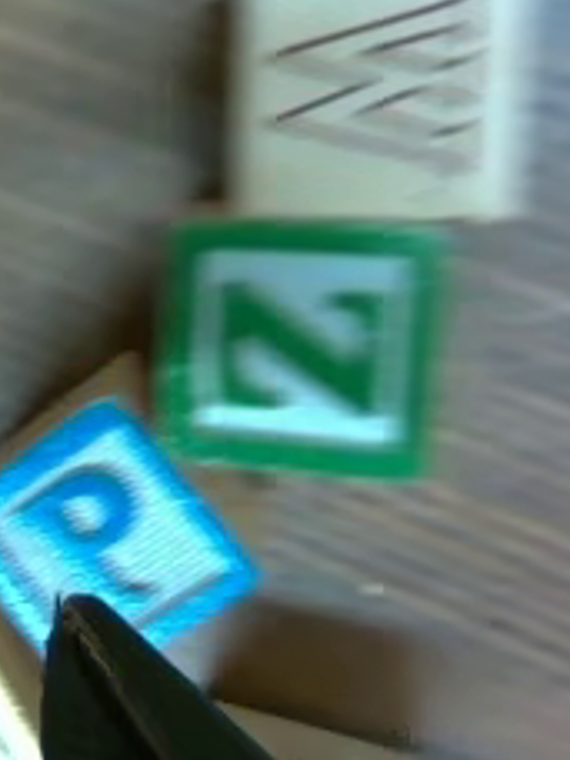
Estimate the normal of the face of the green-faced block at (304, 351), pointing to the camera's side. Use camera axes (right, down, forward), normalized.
x=0.00, y=0.22, z=-0.98
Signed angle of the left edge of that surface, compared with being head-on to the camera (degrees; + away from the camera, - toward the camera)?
-1
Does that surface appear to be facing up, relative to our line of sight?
no
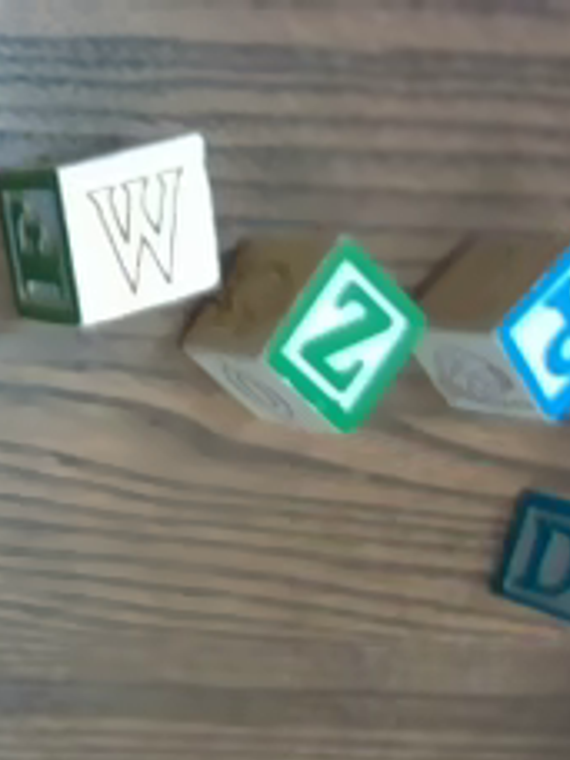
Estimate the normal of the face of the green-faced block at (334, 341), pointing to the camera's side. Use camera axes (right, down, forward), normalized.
x=0.60, y=0.12, z=-0.79
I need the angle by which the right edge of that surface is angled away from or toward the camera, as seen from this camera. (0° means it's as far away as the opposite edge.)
away from the camera by 40 deg
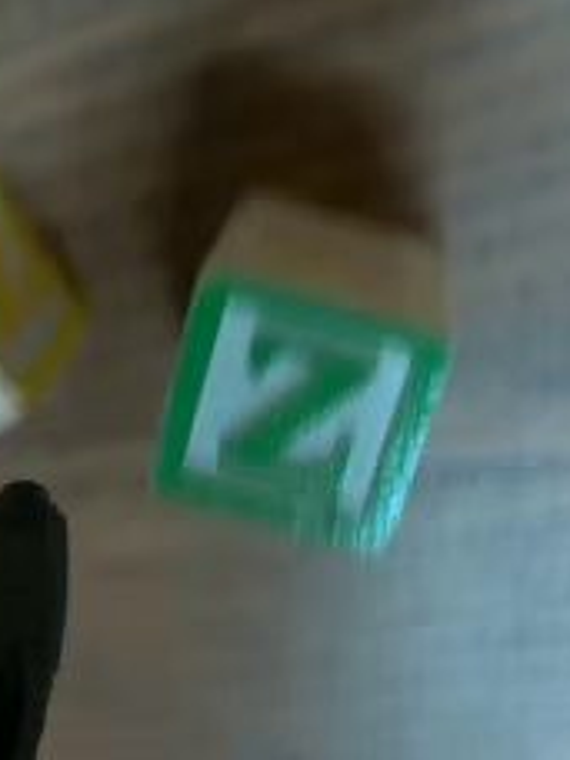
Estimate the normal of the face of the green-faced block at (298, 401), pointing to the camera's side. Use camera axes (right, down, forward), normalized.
x=-0.12, y=0.42, z=-0.90
